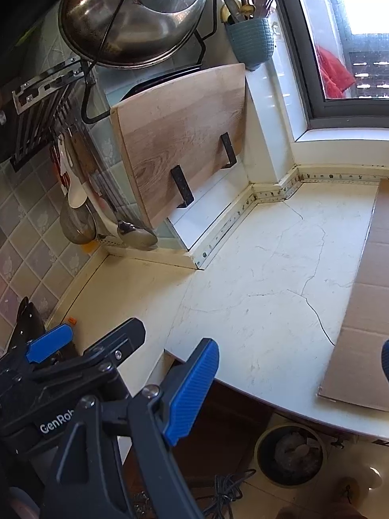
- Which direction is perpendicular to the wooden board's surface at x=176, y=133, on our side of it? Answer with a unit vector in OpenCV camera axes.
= x=0.78, y=0.36, z=-0.51
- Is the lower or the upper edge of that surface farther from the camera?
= Lower
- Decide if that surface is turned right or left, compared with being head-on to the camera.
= Right
